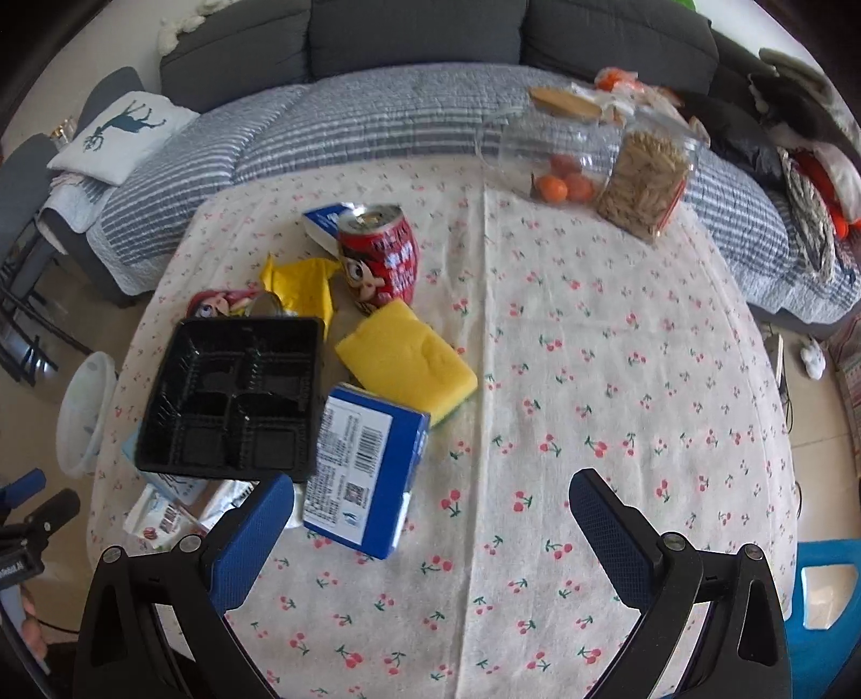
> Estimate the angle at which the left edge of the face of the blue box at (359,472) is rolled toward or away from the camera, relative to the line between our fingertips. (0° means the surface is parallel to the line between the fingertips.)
9 degrees away from the camera
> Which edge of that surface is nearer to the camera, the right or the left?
The right edge
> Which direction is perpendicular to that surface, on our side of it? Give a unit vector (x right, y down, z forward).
(-0.16, -0.16, -0.97)
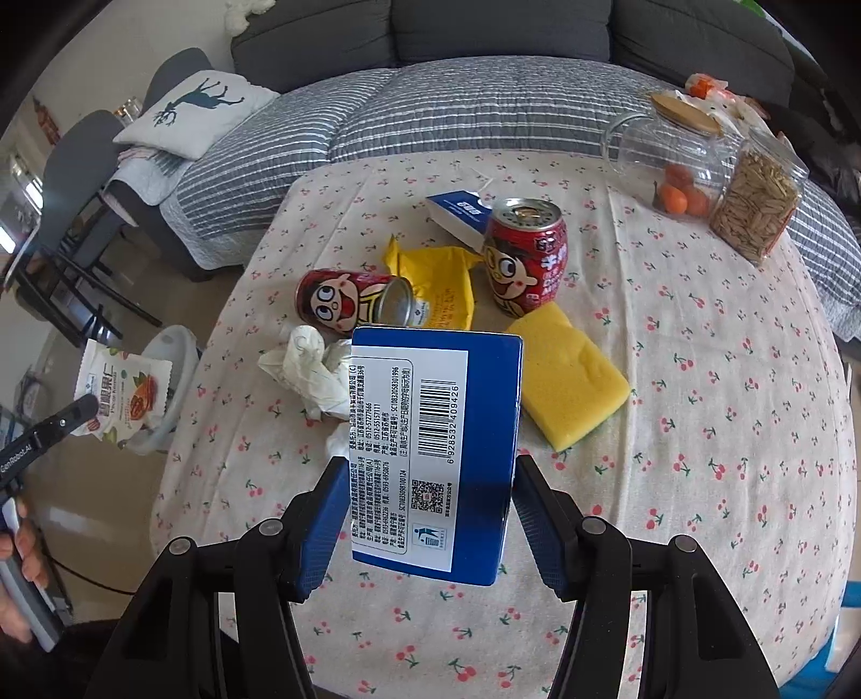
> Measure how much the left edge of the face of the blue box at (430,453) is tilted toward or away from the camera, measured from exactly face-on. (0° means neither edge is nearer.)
15 degrees away from the camera
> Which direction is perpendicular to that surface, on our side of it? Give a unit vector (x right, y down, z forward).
(-0.24, -0.02, -0.97)
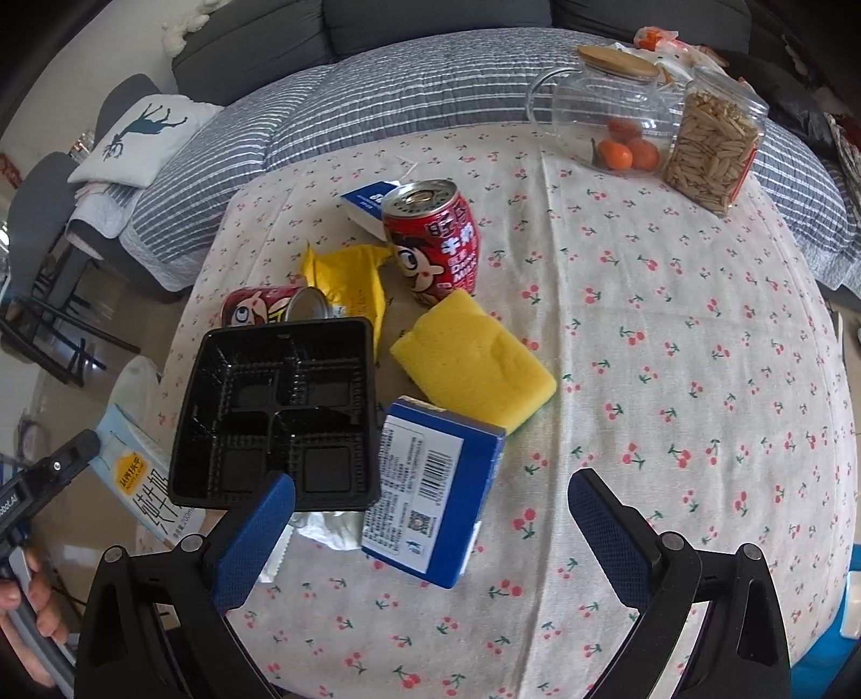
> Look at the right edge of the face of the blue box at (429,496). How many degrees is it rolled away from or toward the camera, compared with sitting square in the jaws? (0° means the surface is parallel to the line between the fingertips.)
19 degrees toward the camera
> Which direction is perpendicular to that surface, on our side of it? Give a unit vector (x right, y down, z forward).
(-0.34, -0.07, -0.94)
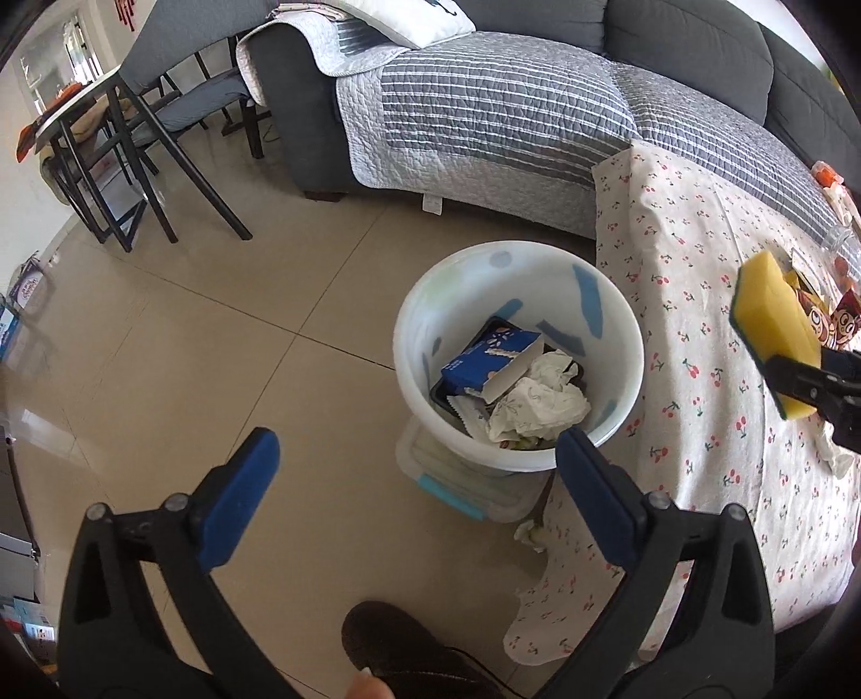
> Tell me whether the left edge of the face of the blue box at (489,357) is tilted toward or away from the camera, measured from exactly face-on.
Away from the camera
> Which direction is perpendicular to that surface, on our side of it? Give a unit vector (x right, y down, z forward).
(-0.30, -0.86, -0.42)
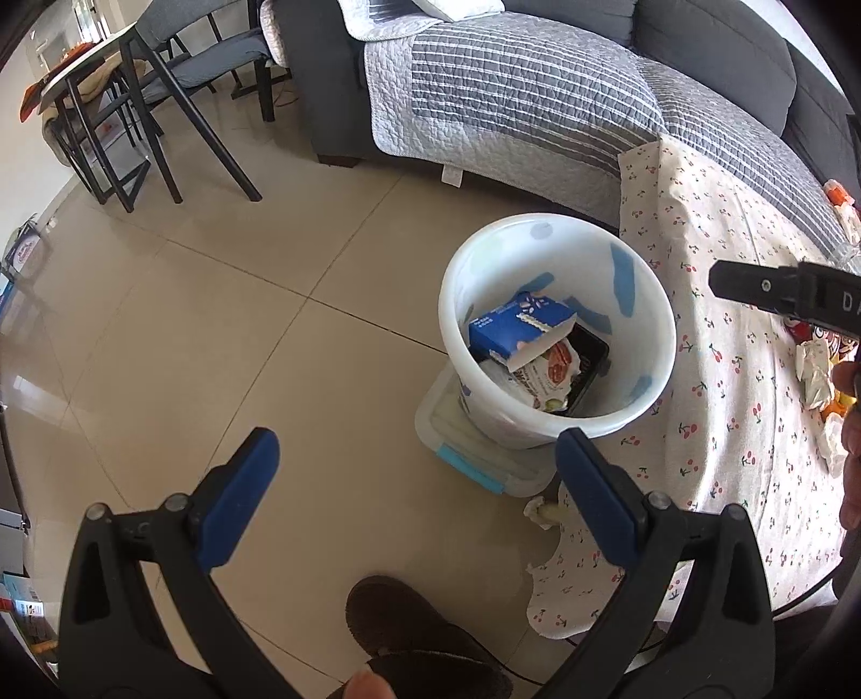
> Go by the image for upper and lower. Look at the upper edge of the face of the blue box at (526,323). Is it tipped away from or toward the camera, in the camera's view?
Away from the camera
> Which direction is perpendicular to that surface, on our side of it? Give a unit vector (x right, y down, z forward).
(-0.08, -0.69, -0.72)
